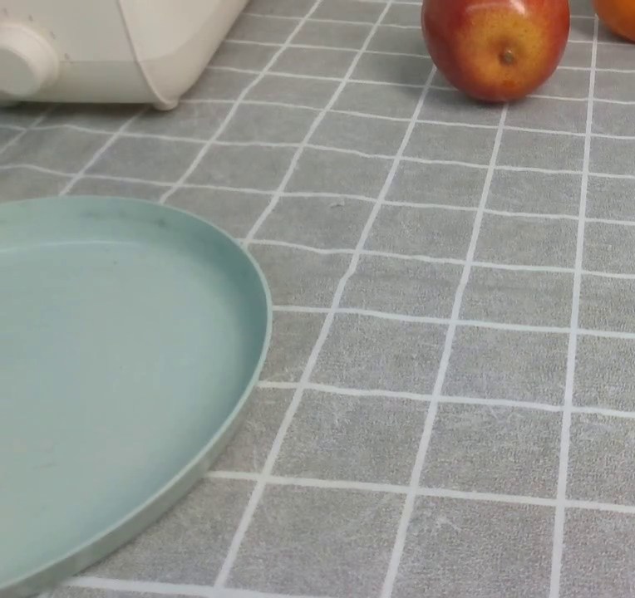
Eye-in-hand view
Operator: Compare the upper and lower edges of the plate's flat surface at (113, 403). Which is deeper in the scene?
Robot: The upper edge.
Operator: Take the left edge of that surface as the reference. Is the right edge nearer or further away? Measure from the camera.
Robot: Nearer.
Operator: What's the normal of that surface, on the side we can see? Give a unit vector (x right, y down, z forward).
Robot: (-0.16, -0.72, -0.67)
